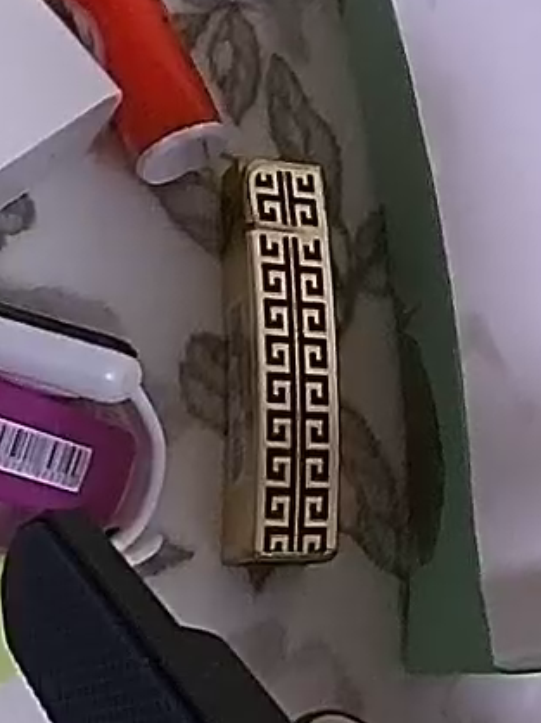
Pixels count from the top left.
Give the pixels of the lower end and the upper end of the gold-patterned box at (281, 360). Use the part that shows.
(274, 563) and (270, 156)
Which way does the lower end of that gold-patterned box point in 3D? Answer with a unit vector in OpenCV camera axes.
(0.03, 0.96, -0.26)
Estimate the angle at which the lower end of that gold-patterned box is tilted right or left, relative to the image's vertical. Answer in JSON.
{"direction": "right", "degrees": 1}
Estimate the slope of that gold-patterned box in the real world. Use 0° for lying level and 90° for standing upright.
0 degrees.
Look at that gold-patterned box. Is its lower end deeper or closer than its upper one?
Closer.
